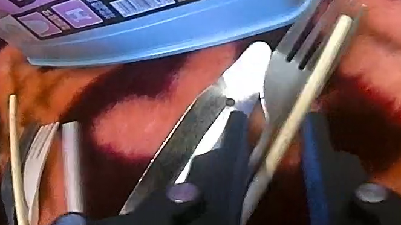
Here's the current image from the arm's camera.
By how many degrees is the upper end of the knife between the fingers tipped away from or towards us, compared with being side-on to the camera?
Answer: 0°.
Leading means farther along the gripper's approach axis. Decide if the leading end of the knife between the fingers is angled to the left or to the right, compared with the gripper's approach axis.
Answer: Right.
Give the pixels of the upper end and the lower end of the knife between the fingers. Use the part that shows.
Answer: (271,47) and (121,214)
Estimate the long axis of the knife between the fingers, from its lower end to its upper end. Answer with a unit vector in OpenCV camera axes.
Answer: (0.67, -0.74, 0.05)
